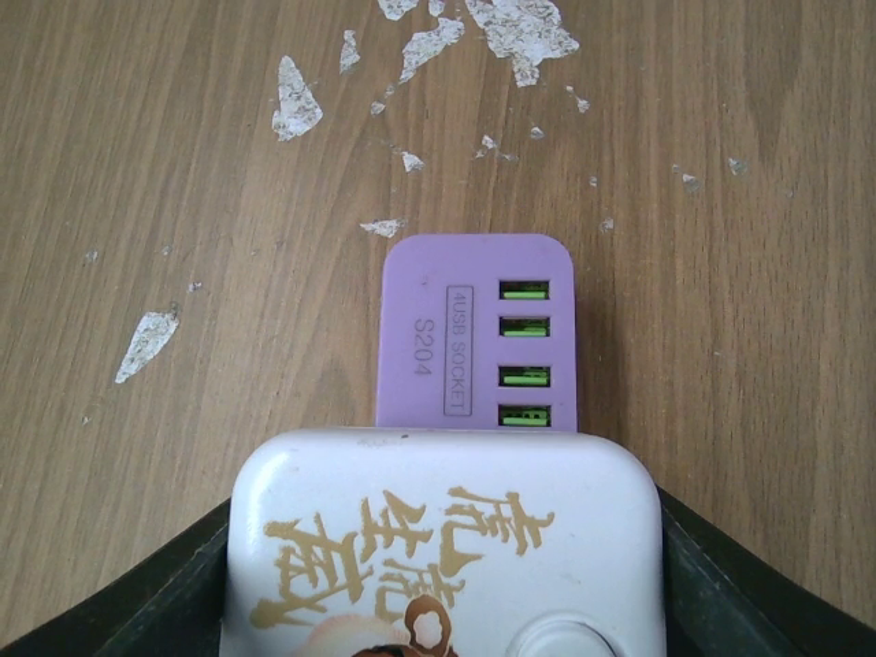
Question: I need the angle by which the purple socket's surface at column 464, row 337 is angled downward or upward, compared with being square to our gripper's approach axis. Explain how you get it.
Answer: Normal (right, down, forward): [-0.08, -0.21, -0.97]
Fingers: [0.00, -0.44, 0.90]
Result: 38° up

